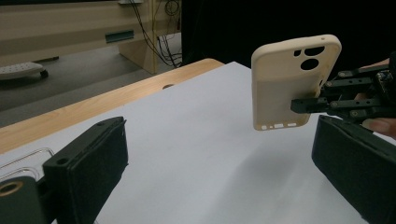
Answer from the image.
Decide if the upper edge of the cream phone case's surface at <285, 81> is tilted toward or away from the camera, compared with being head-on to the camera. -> Toward.
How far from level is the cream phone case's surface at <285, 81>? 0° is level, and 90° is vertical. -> 71°.
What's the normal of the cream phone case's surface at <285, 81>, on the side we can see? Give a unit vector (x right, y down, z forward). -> x=0.01, y=0.84, z=-0.54
